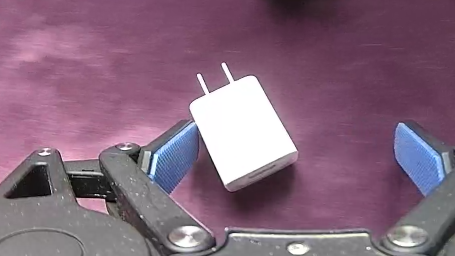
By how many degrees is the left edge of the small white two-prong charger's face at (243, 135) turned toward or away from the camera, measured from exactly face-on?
Away by 7°.

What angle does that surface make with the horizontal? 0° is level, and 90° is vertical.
1°.

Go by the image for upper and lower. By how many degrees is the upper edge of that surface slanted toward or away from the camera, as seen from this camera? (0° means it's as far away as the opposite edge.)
Away by 19°.

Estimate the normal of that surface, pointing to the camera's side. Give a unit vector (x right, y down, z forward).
[-0.15, -0.35, -0.93]

